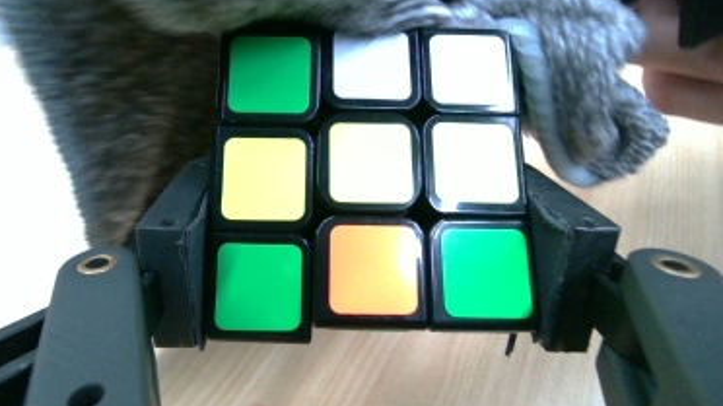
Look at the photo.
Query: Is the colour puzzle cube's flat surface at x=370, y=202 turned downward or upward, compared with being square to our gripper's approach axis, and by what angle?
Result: Upward by 30 degrees.
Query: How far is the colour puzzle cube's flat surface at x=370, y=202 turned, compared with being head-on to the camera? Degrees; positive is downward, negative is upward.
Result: -9
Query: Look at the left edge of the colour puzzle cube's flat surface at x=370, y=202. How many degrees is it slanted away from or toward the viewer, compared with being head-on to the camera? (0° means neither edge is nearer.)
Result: Toward the viewer by 7 degrees.
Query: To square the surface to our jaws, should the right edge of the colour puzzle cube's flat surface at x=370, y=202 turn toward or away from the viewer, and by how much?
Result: Turn it away from the viewer by 1 degree.
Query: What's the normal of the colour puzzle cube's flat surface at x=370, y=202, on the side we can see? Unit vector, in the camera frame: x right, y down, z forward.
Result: (0.10, -0.15, -0.98)
